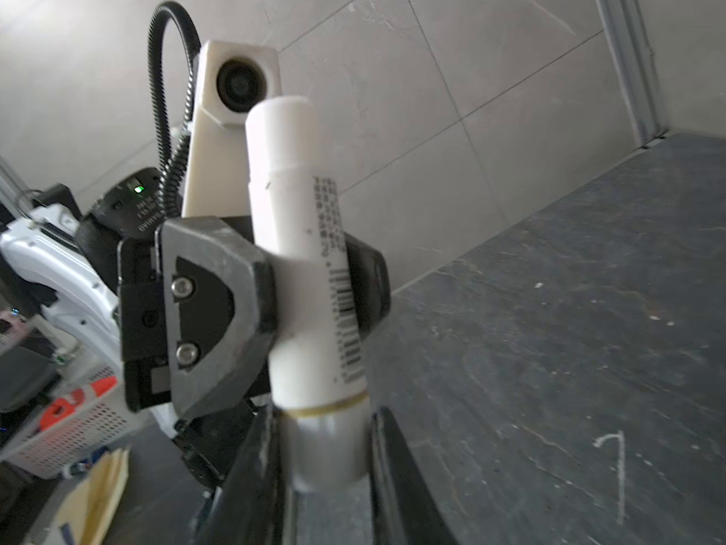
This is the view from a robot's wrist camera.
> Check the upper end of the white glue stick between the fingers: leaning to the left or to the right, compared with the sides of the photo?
to the left
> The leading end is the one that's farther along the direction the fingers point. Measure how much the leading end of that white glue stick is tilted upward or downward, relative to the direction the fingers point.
51° upward
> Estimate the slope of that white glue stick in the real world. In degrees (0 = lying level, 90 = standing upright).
54°
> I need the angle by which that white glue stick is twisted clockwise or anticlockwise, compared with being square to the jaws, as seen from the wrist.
12° anticlockwise
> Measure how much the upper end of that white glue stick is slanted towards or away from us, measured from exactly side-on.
4° away from us
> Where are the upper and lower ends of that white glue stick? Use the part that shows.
(277, 97) and (335, 487)
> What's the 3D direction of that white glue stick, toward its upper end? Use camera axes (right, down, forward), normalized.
x=-0.18, y=-0.98, z=0.04
